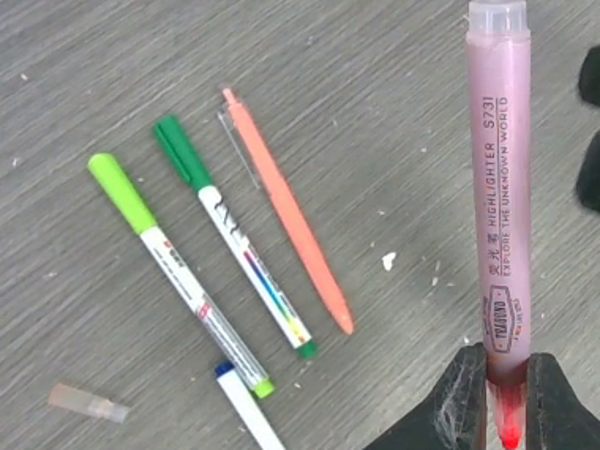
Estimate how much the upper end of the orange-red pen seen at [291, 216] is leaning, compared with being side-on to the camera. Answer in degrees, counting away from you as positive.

11

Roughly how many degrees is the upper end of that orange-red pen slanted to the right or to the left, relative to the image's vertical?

27° to the left

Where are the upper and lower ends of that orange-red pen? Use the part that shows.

[227, 88] and [350, 333]

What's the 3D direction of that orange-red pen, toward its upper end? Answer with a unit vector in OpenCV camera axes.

x=-0.42, y=-0.89, z=0.16

